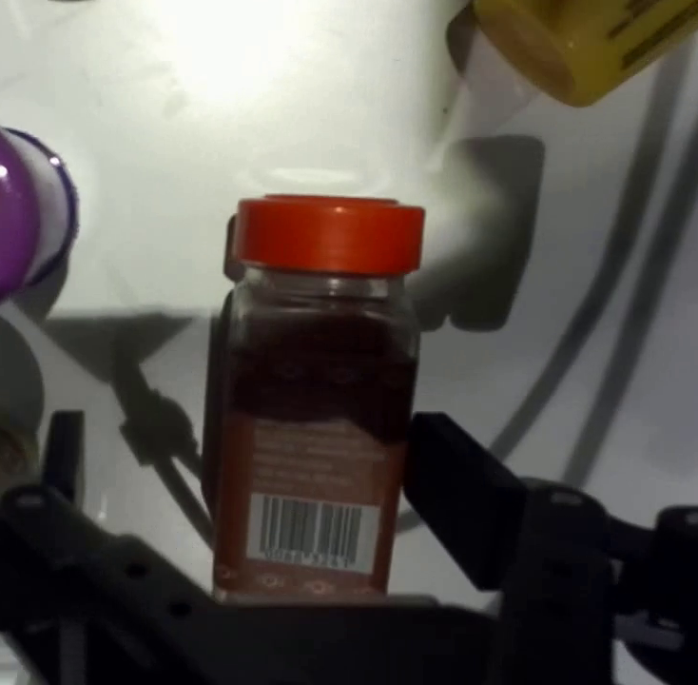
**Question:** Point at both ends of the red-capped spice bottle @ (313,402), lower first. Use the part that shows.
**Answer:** (289,613) and (336,197)

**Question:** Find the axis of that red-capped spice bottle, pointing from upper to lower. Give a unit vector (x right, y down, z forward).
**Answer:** [-0.11, 0.98, 0.13]

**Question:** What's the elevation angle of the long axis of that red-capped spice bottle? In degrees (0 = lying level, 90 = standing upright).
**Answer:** 4°

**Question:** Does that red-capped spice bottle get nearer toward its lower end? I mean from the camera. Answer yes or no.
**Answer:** no

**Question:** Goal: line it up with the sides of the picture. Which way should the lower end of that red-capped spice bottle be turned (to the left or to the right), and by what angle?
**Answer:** turn it right by 6°

